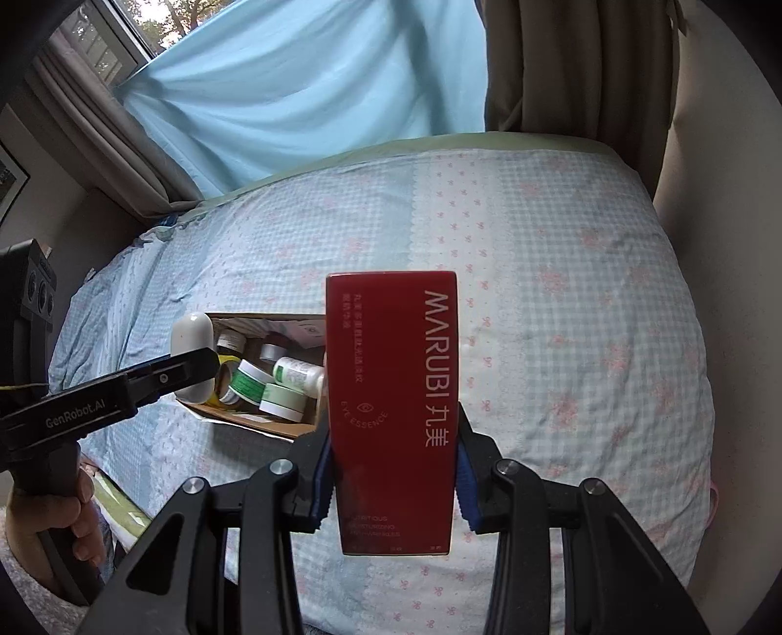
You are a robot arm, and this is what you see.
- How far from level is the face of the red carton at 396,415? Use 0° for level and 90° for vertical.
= 29°
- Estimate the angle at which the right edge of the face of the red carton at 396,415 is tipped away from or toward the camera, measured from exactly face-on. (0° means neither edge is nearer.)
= 1° away
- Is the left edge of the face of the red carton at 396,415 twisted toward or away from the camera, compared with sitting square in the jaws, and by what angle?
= 0°
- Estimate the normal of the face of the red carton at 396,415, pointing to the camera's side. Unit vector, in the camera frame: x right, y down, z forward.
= (-0.01, -0.05, -1.00)
